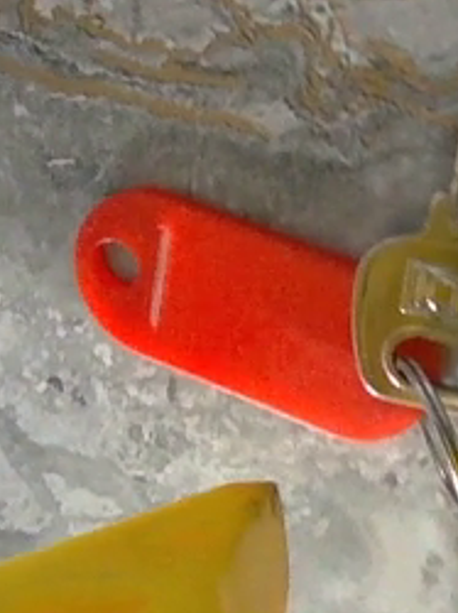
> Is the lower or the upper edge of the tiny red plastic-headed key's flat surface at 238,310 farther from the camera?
lower
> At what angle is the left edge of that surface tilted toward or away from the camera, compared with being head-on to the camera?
away by 32 deg
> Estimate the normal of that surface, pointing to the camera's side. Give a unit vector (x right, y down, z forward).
(-0.50, 0.35, -0.79)
